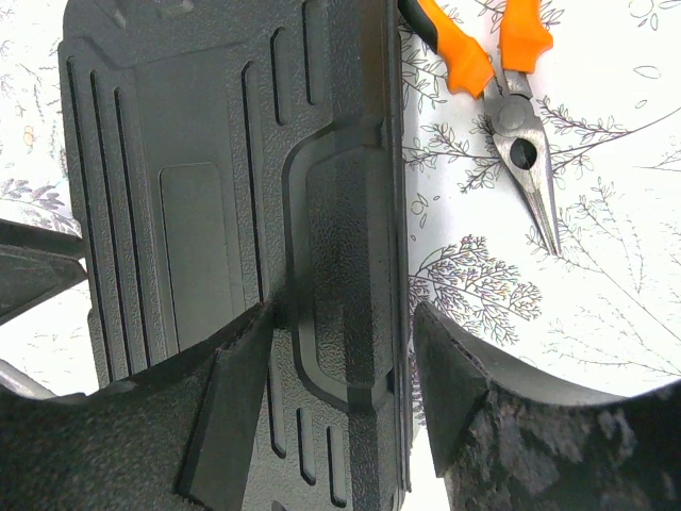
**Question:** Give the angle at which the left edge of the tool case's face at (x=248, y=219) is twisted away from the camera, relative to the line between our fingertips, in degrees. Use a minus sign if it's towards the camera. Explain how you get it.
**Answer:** Normal (right, down, forward): x=-0.42, y=0.15, z=-0.89
Line between the fingertips: x=1.00, y=0.00, z=-0.02
Result: 24

